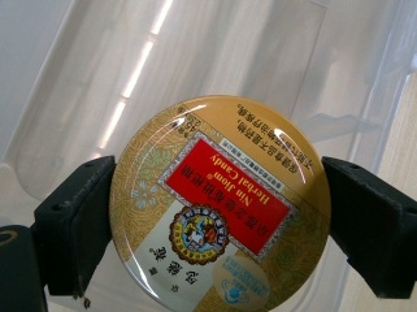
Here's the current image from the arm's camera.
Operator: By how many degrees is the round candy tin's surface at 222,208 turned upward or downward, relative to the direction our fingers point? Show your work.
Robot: Normal (right, down, forward): (0.09, -0.06, -0.99)
Fingers: (-0.05, -0.30, 0.95)
Result: upward by 21 degrees
